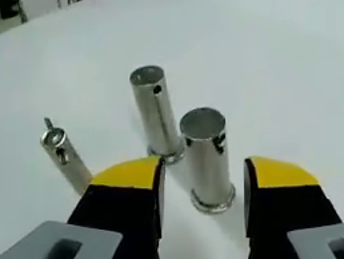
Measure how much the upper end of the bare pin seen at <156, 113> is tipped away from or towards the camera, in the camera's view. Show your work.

Ends: upper <143, 66>; lower <171, 160>
Axis, lower to upper (right, down, forward): [-0.18, -0.69, -0.70]
Result: Towards by 42°.

